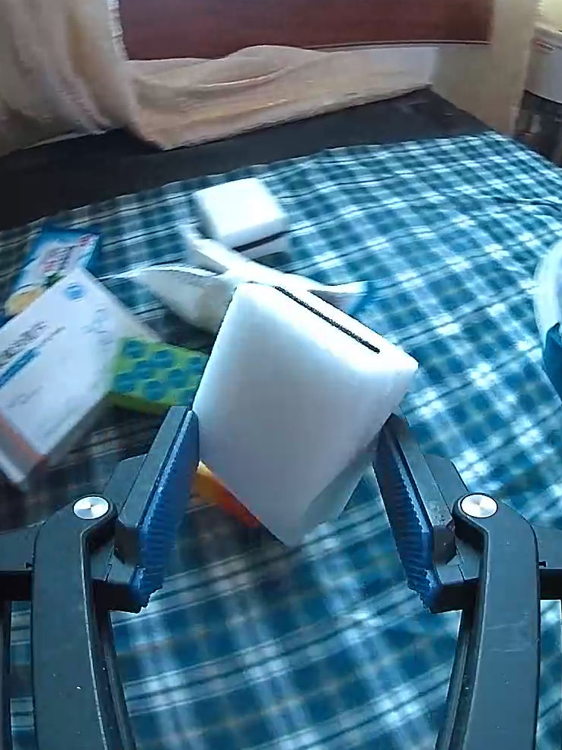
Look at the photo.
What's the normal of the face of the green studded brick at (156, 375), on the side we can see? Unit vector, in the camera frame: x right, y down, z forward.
[0.29, -0.42, -0.86]

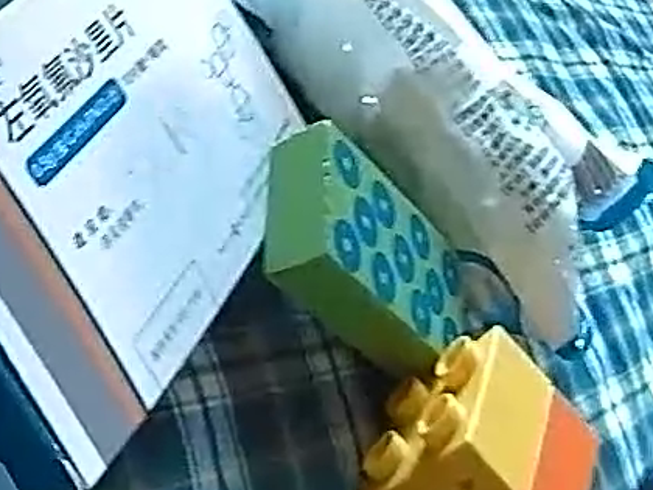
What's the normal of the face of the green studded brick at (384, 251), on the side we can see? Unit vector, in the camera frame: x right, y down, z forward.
[0.82, -0.29, -0.49]

